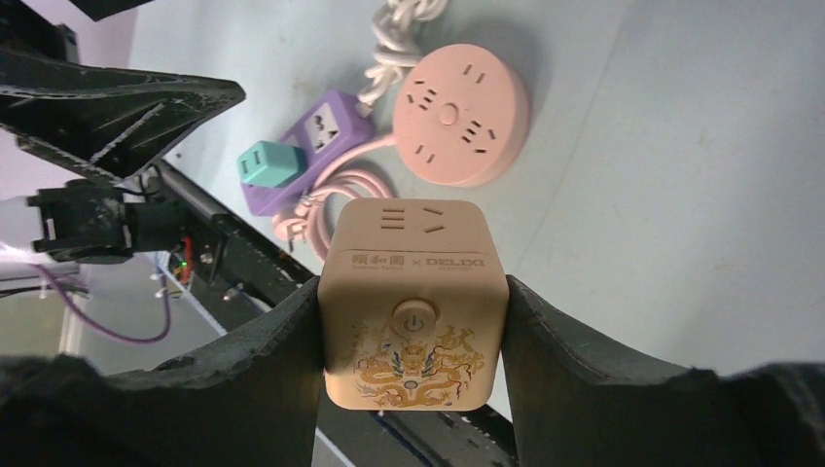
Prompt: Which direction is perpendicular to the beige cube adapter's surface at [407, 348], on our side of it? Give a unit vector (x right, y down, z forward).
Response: [0.03, 0.38, -0.93]

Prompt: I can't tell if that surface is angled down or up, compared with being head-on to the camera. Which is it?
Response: down

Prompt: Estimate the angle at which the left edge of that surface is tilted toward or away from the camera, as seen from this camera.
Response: toward by 1°

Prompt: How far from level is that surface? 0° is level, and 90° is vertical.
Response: 40°

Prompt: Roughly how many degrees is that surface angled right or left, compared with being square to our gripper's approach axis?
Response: right by 3°

